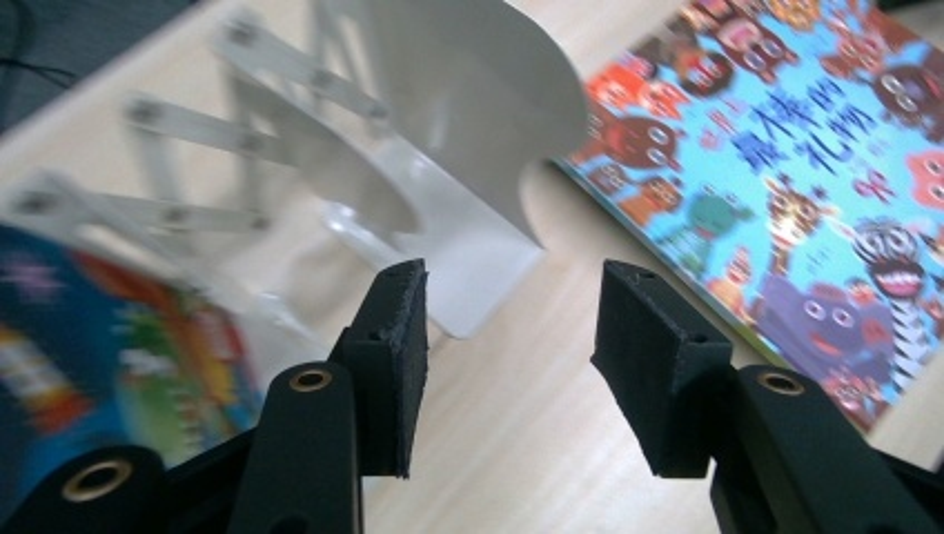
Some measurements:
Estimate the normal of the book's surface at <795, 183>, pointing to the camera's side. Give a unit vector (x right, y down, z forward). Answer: (0.01, -0.33, -0.94)
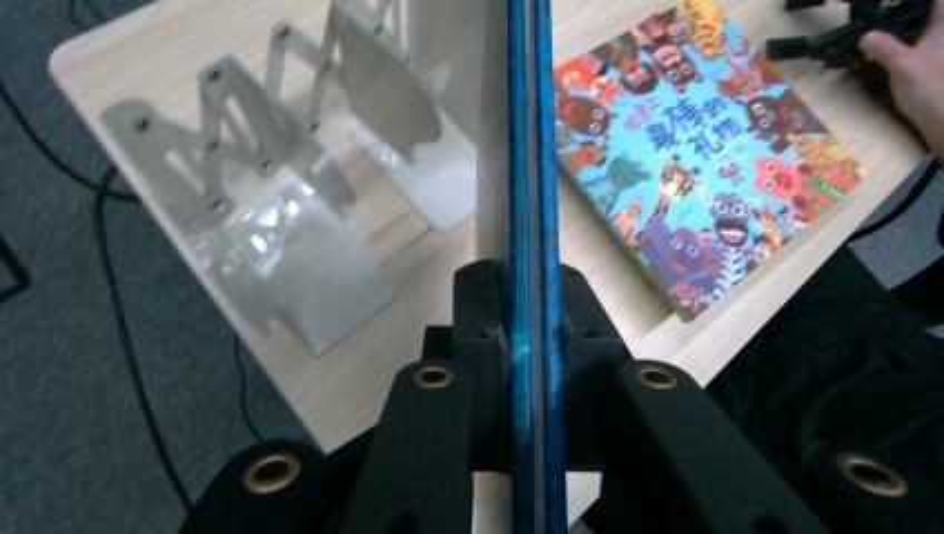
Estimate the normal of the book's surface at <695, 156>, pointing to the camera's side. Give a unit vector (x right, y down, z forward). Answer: (0.14, -0.28, -0.95)
